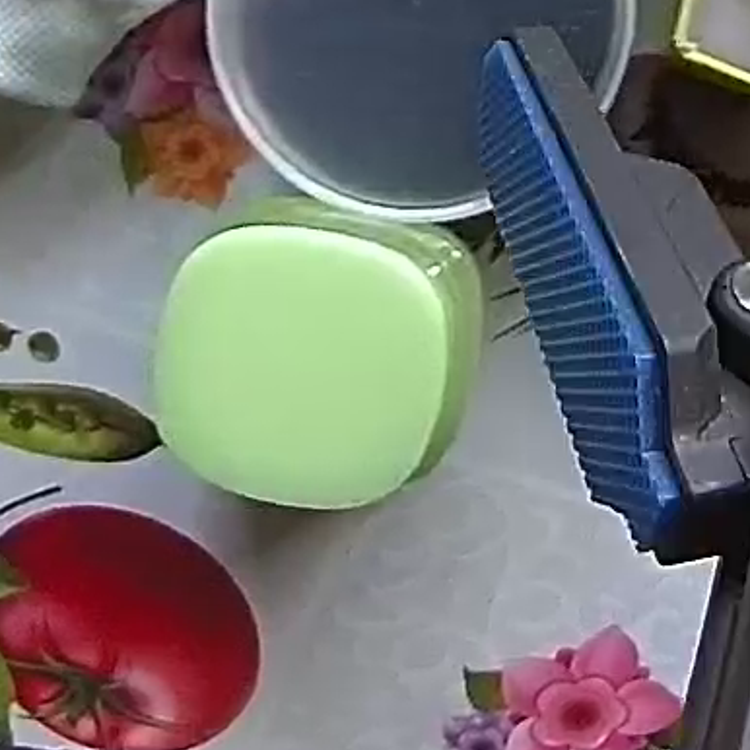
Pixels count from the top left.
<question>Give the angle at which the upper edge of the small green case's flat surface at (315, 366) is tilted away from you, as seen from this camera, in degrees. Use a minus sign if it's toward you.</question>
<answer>-10</answer>
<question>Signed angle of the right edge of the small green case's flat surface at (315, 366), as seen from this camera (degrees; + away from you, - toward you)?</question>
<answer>-11</answer>
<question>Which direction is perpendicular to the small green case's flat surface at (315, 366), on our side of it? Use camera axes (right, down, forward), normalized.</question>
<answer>x=-0.14, y=0.18, z=-0.97</answer>
